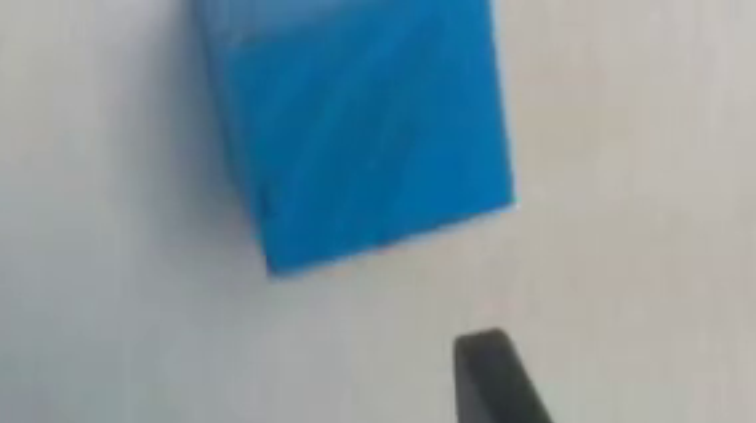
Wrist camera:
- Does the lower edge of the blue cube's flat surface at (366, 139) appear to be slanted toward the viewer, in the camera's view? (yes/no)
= no
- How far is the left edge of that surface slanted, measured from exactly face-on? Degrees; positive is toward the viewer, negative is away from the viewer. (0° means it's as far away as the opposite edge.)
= 14
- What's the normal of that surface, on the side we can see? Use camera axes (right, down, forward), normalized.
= x=0.23, y=0.39, z=-0.89
